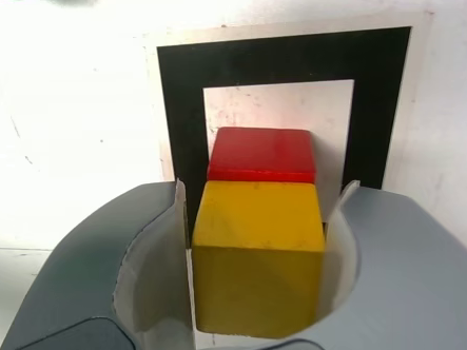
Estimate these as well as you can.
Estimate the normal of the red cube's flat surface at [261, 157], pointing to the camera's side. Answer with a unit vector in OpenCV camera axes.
x=0.04, y=-0.88, z=-0.47
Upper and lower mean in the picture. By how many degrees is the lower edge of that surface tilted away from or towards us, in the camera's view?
towards by 64 degrees
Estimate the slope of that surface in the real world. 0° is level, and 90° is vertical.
90 degrees
